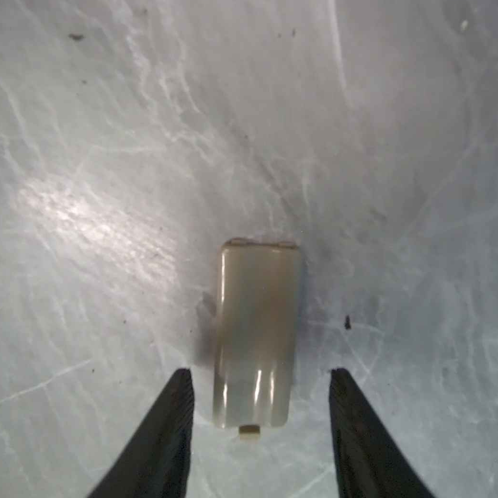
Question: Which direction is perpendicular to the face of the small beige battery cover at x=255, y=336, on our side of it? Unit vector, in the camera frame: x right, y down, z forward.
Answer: (0.00, 0.33, -0.94)

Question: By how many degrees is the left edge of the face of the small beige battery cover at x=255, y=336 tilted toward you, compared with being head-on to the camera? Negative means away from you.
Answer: 1

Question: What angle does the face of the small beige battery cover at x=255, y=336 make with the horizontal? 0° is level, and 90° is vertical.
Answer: 8°

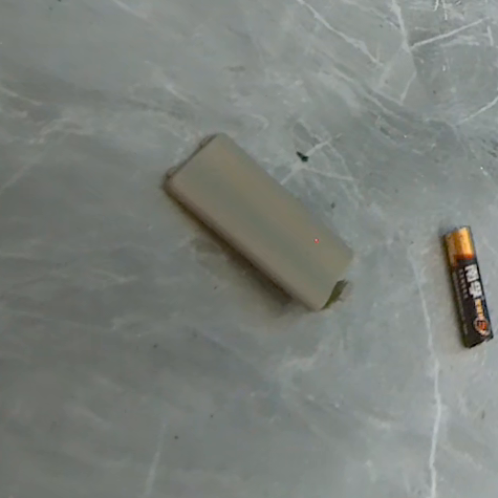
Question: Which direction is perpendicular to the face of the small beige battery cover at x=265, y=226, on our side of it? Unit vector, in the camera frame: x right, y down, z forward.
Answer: (0.55, -0.37, -0.75)

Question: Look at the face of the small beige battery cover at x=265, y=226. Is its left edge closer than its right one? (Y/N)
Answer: Y

